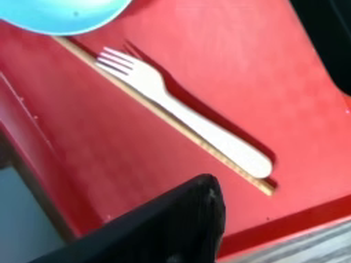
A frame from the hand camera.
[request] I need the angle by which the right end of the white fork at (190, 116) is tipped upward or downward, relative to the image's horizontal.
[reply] 37 degrees down
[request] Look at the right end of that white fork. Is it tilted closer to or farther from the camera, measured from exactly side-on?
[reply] closer
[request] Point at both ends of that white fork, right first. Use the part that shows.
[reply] (269, 175) and (102, 50)
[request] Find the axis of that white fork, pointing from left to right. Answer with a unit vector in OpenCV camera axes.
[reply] [0.74, 0.63, -0.23]
